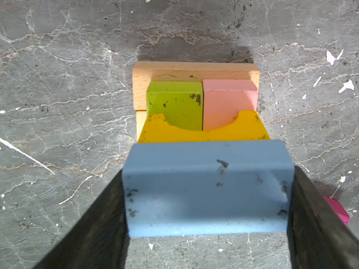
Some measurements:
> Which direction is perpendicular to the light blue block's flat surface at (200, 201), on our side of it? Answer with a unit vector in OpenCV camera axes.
[-0.06, 0.53, -0.85]
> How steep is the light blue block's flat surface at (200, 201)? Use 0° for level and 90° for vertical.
2°
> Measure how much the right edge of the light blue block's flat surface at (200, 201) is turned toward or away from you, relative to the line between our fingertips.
2° away from me
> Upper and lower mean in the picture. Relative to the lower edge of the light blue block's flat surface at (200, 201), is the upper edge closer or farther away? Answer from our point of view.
closer
